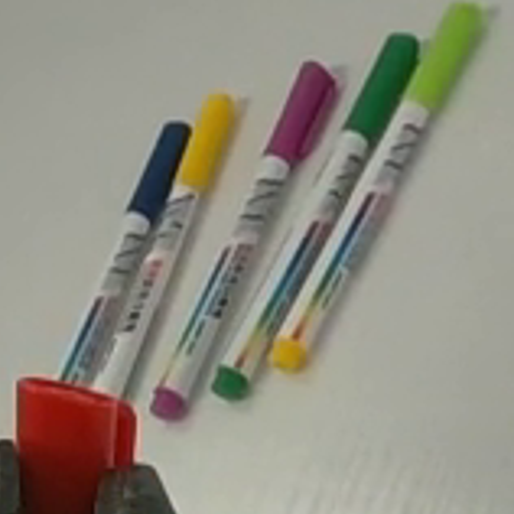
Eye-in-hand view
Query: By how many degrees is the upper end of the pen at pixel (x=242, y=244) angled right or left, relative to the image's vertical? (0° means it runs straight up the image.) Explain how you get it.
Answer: Ends: upper (x=325, y=67); lower (x=160, y=418)
Result: 25 deg right
